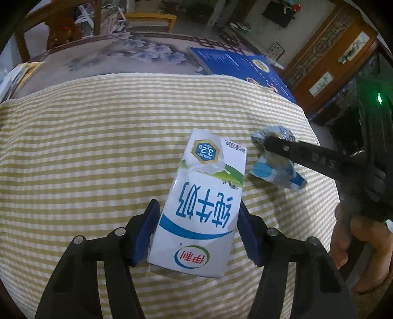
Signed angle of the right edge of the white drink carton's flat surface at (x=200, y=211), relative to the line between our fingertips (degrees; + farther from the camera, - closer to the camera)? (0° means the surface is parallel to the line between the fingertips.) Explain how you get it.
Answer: Normal (right, down, forward): [0.21, -0.45, -0.87]
Line between the fingertips: [1.00, 0.01, 0.01]
Result: 11
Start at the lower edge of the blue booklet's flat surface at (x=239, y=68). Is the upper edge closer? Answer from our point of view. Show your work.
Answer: Normal (right, down, forward): [0.30, -0.41, -0.86]
Result: No
